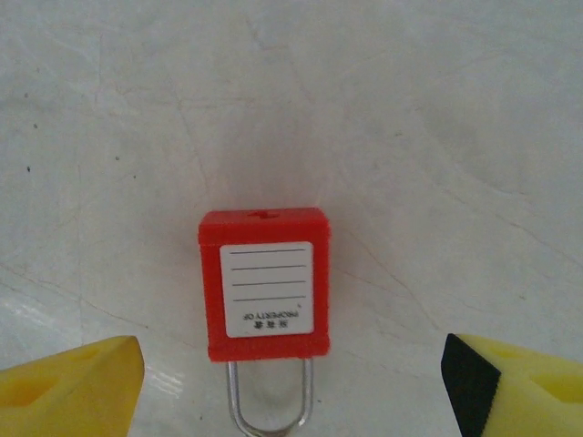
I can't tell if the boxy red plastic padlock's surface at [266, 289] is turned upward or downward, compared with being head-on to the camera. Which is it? Down
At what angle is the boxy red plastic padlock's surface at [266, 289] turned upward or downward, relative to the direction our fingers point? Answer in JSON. {"direction": "up", "degrees": 13}
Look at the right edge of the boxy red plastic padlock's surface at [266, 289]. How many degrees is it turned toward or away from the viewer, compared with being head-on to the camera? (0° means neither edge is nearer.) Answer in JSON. {"direction": "away", "degrees": 1}
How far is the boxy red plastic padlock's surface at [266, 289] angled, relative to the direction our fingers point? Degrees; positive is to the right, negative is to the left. 5
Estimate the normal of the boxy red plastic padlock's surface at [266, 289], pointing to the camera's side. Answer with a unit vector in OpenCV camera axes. [0.08, 0.22, -0.97]
